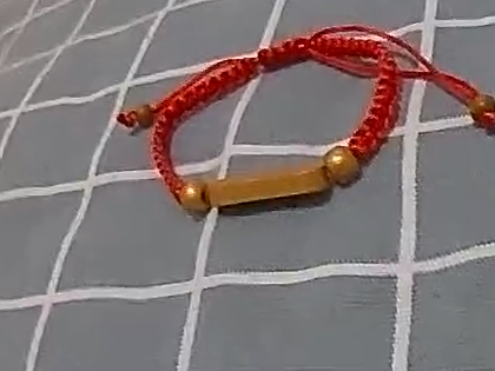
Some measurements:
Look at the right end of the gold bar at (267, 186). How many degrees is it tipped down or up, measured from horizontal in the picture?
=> up by 8°
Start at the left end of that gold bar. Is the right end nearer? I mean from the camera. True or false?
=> true
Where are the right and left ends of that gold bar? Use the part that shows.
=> (329, 178) and (205, 195)
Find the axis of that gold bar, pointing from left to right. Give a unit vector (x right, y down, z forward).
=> (0.89, -0.11, -0.44)
